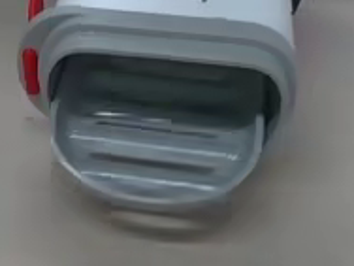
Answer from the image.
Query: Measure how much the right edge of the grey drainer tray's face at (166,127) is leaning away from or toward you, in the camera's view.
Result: away by 2 degrees
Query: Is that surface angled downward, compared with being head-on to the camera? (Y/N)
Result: N
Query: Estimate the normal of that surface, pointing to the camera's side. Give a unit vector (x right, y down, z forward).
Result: x=0.05, y=-0.35, z=-0.93
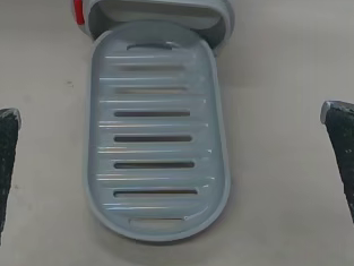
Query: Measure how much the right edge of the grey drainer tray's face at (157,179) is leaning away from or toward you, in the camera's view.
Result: away by 5 degrees
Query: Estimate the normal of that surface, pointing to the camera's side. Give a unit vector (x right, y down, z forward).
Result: x=0.10, y=-0.65, z=-0.75
